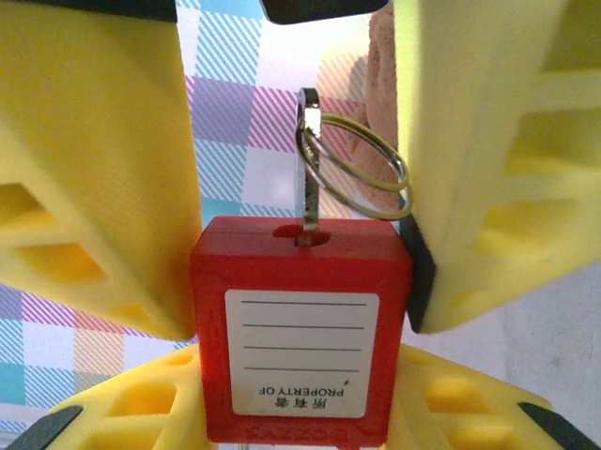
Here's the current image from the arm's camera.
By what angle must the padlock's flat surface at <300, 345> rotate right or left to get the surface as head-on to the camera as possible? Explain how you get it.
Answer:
Normal (right, down, forward): (0.01, 0.35, -0.94)
Result: Turn it 1° left.
